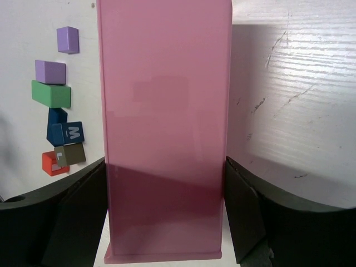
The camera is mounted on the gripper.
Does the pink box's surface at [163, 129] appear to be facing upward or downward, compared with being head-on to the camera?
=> Downward.
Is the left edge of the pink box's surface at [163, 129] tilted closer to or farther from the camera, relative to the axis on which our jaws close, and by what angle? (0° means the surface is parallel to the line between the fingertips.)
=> Closer to the camera by 3 deg.
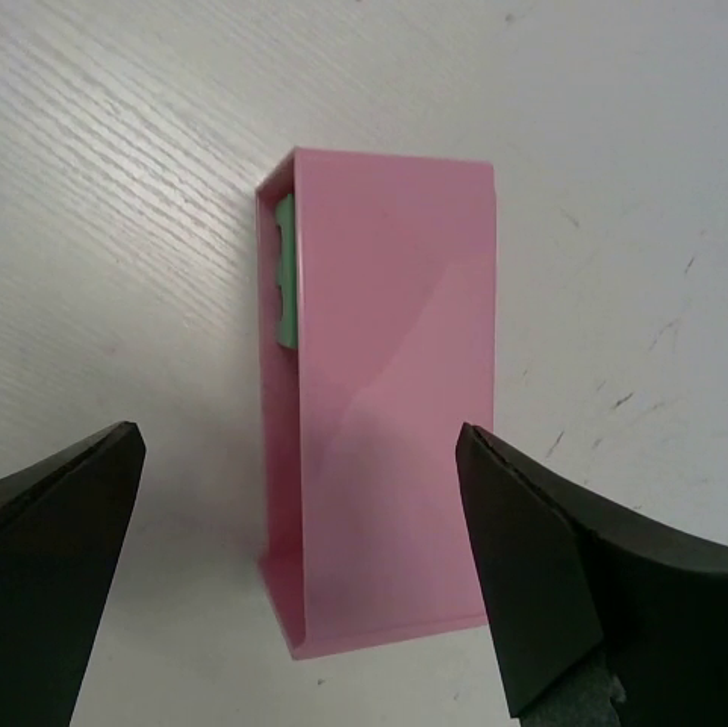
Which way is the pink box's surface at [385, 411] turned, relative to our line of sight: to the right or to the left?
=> To the right.
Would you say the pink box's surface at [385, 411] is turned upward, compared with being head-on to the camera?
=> No.
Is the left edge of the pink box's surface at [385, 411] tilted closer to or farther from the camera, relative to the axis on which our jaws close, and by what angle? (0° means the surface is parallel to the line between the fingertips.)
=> Closer to the camera by 16 deg.
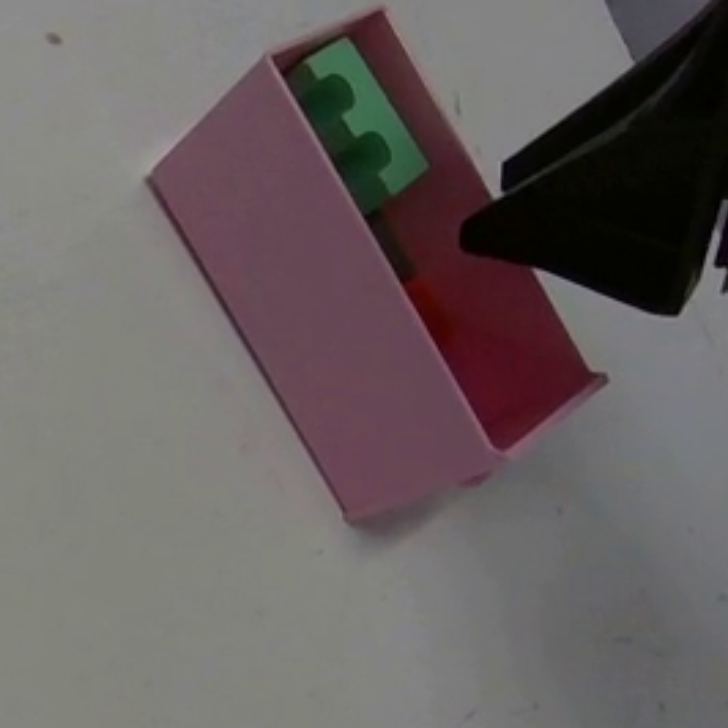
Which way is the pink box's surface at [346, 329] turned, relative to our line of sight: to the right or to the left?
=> To the left.
